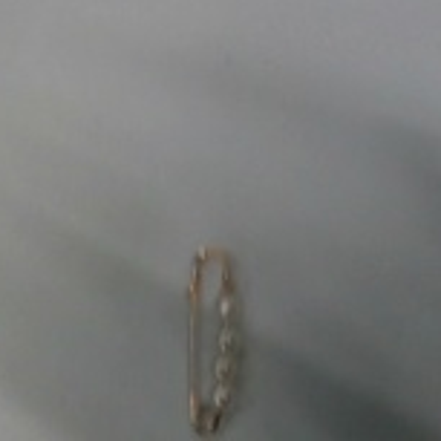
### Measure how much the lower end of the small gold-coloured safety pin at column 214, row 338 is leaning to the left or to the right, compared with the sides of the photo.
2° to the right

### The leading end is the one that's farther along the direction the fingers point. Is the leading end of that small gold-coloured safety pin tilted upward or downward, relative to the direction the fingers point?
upward

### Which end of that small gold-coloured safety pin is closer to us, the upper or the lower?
the lower end

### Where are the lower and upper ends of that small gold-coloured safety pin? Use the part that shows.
column 218, row 436 and column 210, row 249

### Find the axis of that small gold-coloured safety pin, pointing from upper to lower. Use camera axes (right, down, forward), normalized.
(0.04, 0.93, -0.36)

